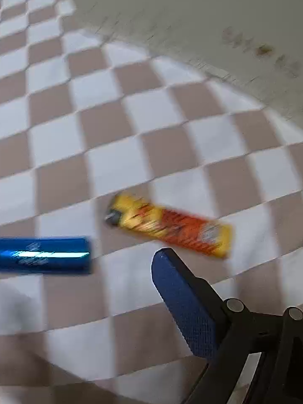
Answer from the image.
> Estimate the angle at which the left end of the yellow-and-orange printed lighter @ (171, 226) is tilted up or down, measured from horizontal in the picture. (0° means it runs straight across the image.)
19 deg up
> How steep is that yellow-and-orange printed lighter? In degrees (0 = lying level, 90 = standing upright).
1 deg
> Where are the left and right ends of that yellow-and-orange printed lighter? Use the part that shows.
(109, 204) and (231, 247)
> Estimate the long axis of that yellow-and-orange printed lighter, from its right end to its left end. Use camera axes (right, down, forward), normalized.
x=-0.95, y=-0.32, z=0.05
